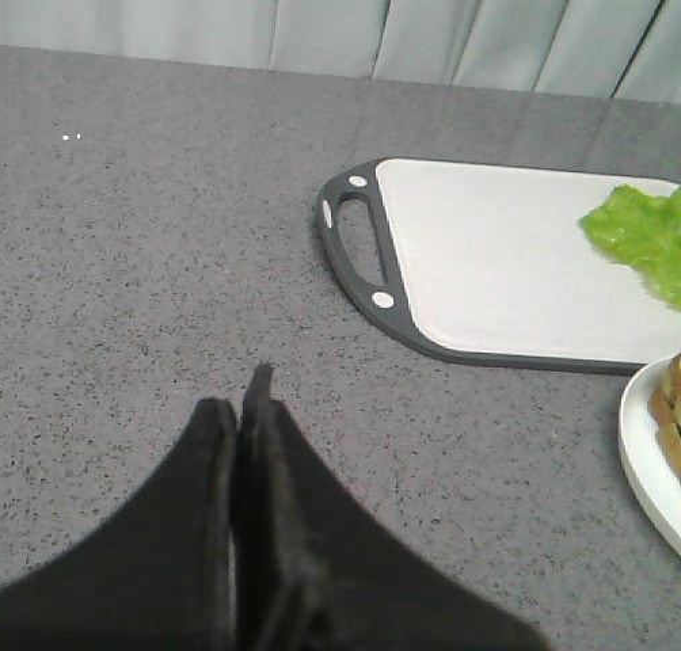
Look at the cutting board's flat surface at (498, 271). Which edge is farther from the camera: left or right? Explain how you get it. Normal (right, down, forward): x=0.19, y=-0.70, z=-0.69
Result: Right.
